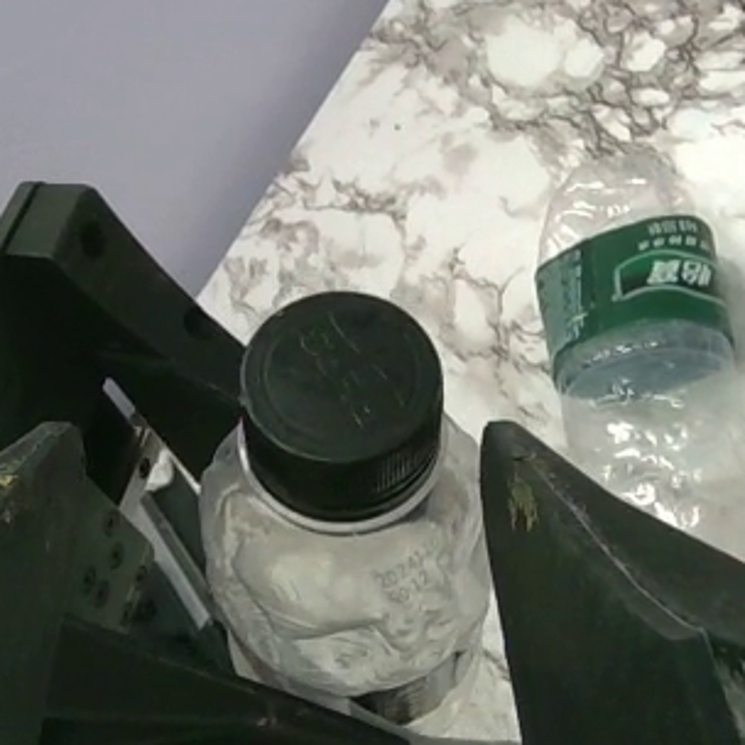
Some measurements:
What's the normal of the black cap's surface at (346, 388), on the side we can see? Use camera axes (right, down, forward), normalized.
(0.05, -0.43, -0.90)
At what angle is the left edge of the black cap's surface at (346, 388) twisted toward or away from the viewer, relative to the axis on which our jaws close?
0 degrees
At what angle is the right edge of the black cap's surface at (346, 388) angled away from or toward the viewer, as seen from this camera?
away from the viewer by 1 degree
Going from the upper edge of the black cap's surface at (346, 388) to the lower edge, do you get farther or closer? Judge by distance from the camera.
closer
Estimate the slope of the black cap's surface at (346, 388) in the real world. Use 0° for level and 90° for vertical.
46 degrees
